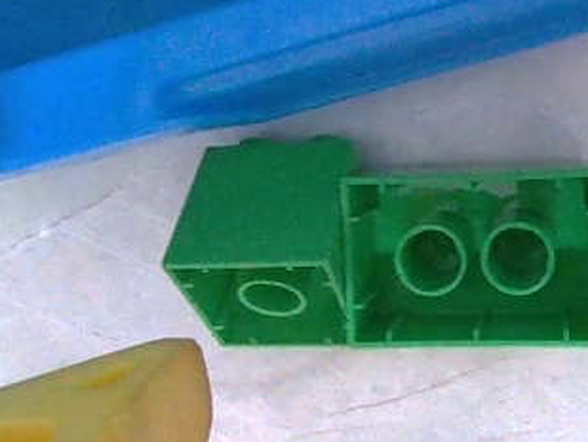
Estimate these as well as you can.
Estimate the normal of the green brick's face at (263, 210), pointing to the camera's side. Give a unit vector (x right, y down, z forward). x=-0.32, y=-0.58, z=-0.75
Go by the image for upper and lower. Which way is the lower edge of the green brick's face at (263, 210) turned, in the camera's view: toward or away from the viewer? toward the viewer
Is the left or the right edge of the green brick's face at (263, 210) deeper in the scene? the left edge
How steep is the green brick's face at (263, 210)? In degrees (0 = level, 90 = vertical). 45°
